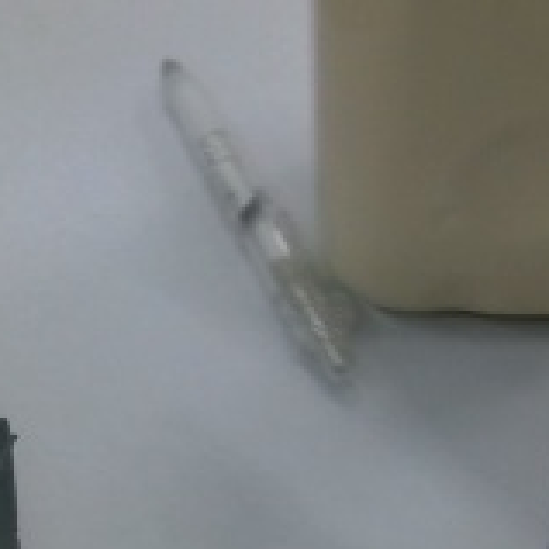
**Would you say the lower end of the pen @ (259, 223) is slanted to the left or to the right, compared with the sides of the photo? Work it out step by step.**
Ends: lower (353, 369); upper (158, 66)
Result: To the right.

